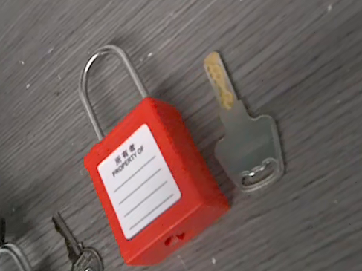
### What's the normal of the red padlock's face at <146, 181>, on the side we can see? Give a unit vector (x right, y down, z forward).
x=-0.54, y=-0.18, z=-0.82

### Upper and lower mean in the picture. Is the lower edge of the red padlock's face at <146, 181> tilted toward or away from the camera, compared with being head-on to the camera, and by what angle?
toward the camera by 8 degrees

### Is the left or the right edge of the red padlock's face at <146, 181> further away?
the left edge

